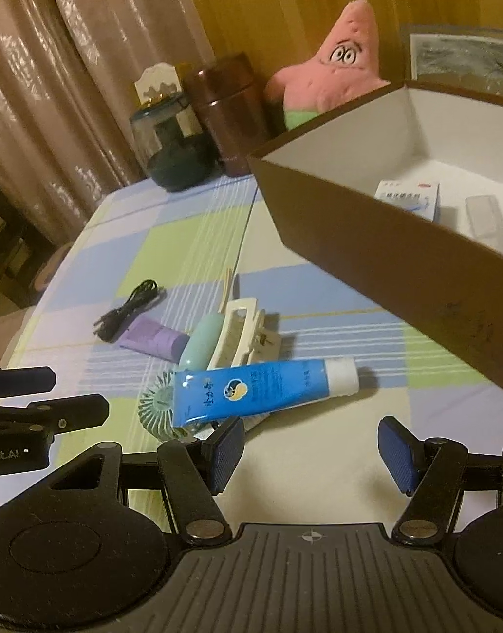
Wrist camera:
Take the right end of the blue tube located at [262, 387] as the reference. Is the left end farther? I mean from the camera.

Yes

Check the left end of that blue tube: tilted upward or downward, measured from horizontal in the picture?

Down

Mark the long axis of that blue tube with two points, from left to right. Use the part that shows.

[169, 403] and [356, 370]

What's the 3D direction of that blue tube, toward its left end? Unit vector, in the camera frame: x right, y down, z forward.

(-0.95, 0.20, 0.22)

